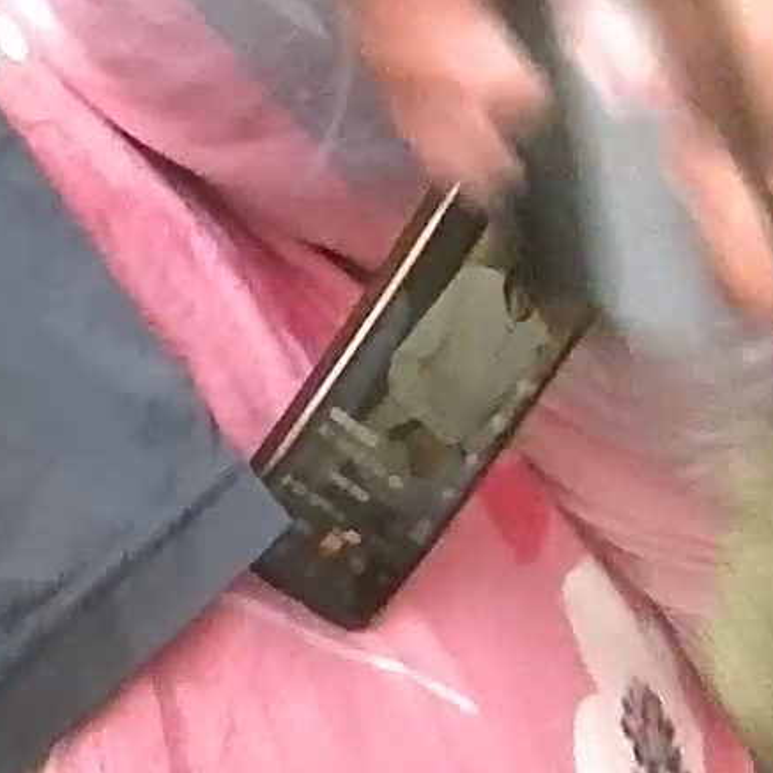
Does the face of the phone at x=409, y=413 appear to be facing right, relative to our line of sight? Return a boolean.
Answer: True
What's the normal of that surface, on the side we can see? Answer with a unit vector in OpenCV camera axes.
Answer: [0.54, 0.40, -0.74]
